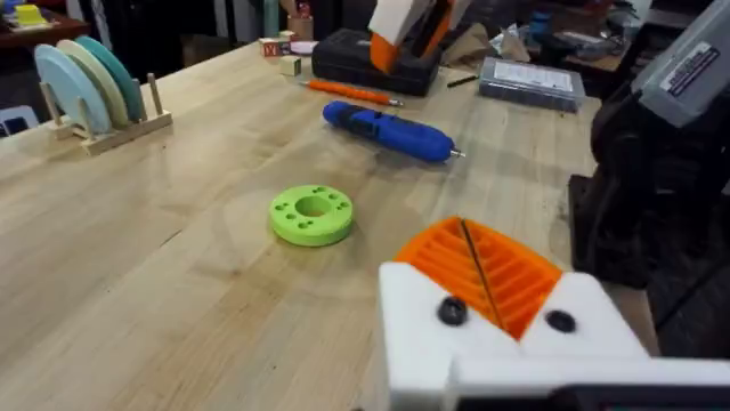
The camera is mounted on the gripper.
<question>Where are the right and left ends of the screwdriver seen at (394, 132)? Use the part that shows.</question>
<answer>(464, 157) and (324, 108)</answer>
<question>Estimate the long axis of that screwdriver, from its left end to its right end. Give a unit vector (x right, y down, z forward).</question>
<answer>[0.82, 0.37, -0.44]</answer>
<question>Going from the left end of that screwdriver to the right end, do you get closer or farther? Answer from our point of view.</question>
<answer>Closer</answer>
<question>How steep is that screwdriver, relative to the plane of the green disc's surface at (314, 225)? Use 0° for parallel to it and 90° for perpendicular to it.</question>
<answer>2°</answer>
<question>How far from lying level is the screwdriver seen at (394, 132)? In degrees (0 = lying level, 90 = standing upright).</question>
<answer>1°</answer>
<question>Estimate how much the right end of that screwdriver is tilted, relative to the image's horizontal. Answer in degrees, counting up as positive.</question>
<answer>-19</answer>
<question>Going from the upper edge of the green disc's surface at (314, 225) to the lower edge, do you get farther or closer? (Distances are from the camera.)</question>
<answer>Closer</answer>
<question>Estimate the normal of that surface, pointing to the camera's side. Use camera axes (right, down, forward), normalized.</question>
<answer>[0.09, -0.80, -0.59]</answer>
